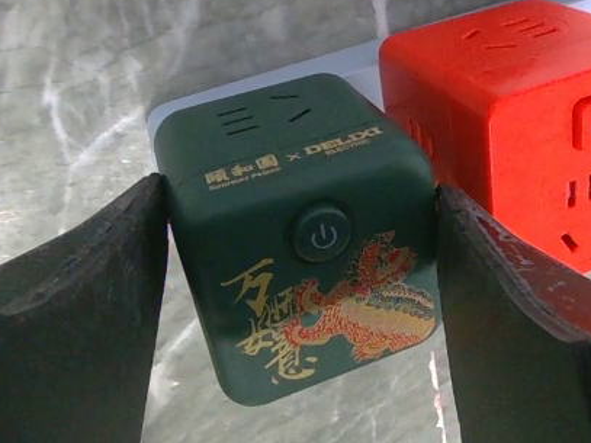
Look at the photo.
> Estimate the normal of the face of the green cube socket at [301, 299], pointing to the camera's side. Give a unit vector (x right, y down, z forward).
(0.24, 0.48, -0.85)
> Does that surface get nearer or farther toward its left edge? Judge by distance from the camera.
nearer
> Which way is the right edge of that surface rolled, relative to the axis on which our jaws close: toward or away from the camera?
away
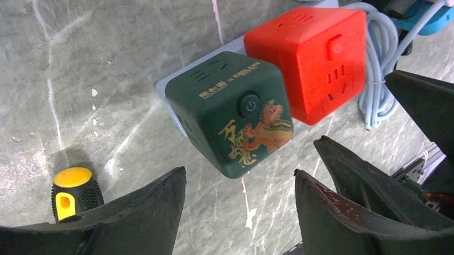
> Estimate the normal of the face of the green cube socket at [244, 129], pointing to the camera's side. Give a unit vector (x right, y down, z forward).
(0.48, 0.35, -0.81)
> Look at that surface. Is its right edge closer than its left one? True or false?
false
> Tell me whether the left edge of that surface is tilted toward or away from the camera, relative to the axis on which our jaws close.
toward
